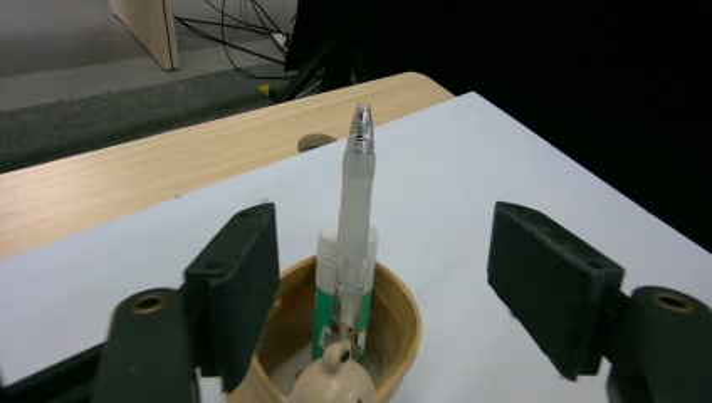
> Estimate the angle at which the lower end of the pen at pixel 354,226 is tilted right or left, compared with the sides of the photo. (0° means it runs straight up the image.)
5° left
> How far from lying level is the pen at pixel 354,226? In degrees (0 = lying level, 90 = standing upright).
60°
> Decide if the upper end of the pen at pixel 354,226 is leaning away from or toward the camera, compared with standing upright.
away
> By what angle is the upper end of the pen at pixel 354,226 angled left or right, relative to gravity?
15° left
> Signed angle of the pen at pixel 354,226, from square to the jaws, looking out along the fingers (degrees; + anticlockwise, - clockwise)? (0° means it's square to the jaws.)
-5
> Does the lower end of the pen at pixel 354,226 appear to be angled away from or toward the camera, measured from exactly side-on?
away
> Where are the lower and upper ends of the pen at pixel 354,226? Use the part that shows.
342,354 and 364,104
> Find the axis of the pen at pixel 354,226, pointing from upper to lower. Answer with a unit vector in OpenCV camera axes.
x=-0.08, y=0.95, z=0.30
